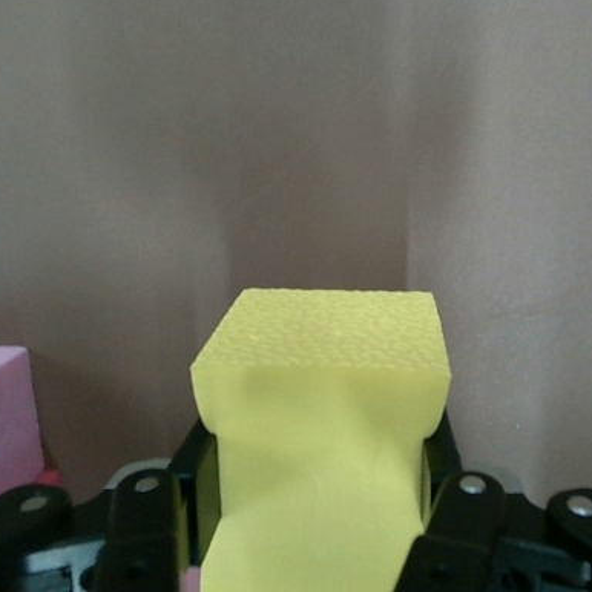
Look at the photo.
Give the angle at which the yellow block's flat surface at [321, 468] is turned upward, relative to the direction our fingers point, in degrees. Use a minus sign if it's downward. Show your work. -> Normal (right, down, forward): (-0.13, 0.30, -0.94)
Fingers: (0.11, -0.20, 0.97)
Result: -6
